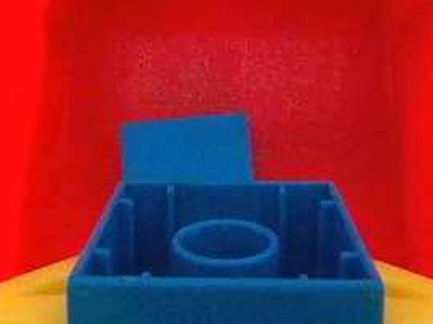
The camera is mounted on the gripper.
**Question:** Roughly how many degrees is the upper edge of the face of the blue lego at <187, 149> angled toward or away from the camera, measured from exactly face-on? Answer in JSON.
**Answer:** {"direction": "away", "degrees": 7}

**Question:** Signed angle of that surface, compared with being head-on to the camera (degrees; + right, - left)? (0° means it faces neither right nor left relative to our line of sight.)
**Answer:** -6

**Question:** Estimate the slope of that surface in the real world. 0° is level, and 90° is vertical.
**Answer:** 1°.

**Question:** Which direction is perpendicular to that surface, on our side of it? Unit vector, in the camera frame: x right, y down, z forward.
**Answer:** x=-0.06, y=-0.10, z=-0.99

